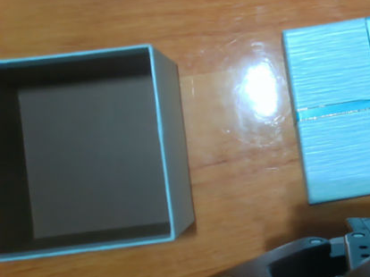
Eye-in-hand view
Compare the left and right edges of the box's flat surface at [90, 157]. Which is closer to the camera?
right
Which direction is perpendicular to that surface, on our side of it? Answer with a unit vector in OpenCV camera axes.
x=-0.21, y=-0.01, z=-0.98
